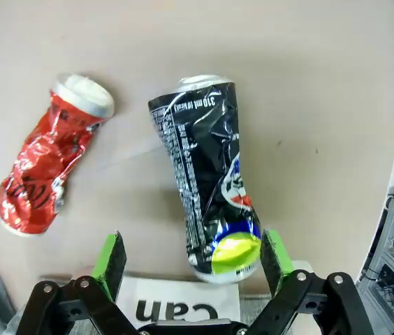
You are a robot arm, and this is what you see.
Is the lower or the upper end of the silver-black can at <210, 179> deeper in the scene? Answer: The lower end
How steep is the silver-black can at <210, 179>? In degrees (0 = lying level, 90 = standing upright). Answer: 2 degrees
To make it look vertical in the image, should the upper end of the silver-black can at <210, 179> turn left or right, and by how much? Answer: Turn it 12 degrees right
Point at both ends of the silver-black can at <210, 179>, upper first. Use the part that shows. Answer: <187, 77> and <231, 282>
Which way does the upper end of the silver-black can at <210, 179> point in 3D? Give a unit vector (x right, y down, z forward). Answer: [-0.21, -0.93, -0.29]
